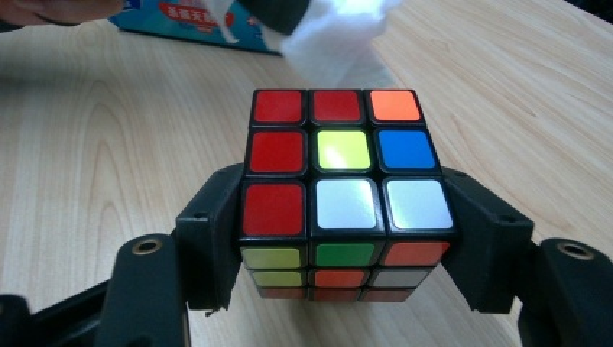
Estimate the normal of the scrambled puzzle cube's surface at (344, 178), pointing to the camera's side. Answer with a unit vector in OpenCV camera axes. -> [-0.01, -0.62, -0.79]
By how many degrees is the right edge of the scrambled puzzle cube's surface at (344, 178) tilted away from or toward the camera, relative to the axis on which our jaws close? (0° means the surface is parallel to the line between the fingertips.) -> 1° toward
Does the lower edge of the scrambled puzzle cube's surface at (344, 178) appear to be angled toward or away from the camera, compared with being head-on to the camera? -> toward
